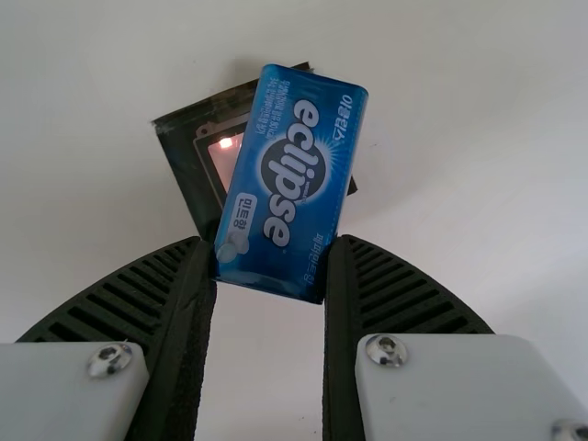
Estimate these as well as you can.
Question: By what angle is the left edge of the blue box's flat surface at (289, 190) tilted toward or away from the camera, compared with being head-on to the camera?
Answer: 1° toward

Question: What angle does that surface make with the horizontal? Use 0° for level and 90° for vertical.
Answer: 9°

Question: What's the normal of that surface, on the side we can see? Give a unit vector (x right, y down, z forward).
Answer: (0.03, -0.03, -1.00)

